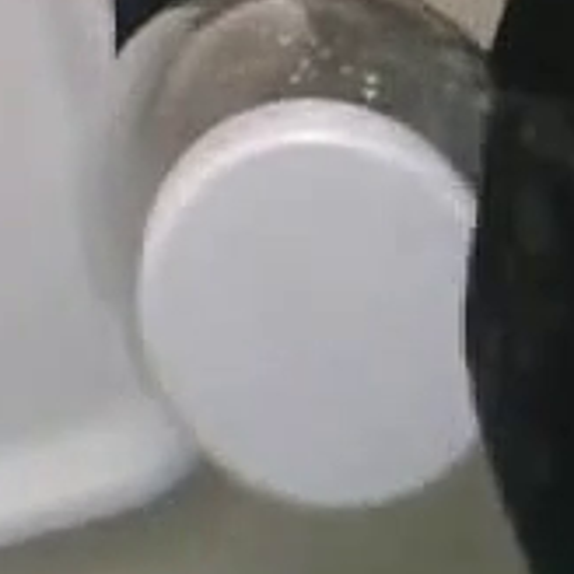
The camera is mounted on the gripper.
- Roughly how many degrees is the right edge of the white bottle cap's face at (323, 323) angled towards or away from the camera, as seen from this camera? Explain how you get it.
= Normal (right, down, forward): x=-0.03, y=0.08, z=-1.00
Result: towards by 1°
